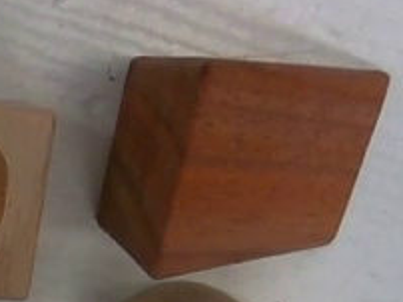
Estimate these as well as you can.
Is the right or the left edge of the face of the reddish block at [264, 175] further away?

The right edge

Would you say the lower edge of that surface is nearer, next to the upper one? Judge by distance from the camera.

No

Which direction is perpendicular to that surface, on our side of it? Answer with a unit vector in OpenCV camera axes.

[0.86, 0.20, -0.46]

